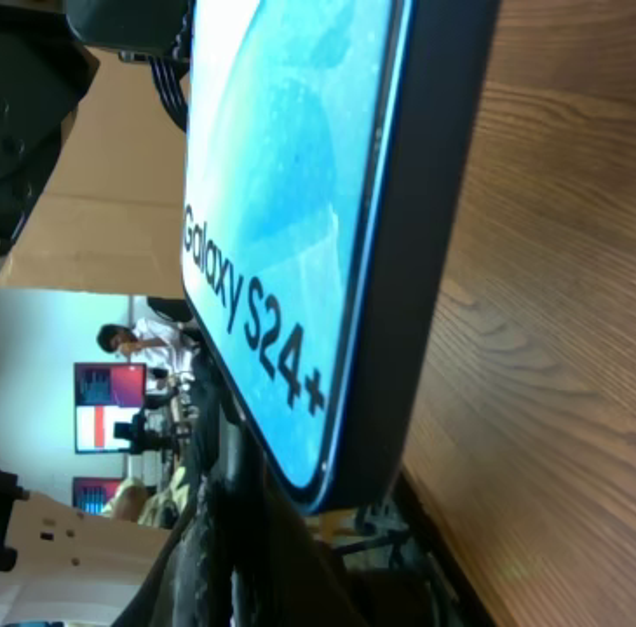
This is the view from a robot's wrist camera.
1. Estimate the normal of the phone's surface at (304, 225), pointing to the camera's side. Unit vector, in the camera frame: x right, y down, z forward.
(-0.90, -0.02, -0.43)
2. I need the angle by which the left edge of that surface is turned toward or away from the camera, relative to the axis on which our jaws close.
70° away
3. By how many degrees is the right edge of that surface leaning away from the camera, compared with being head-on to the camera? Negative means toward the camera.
-66
